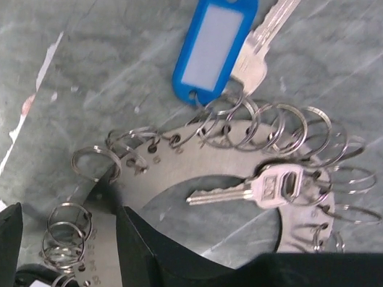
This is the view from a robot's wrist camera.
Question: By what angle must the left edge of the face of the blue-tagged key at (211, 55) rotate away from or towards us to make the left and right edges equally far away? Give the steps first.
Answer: Normal (right, down, forward): [0.28, 0.31, -0.91]
Result: turn it 19 degrees away from us

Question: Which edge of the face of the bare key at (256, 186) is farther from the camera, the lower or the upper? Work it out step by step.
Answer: Normal (right, down, forward): [0.30, 0.38, -0.88]
Result: the lower edge

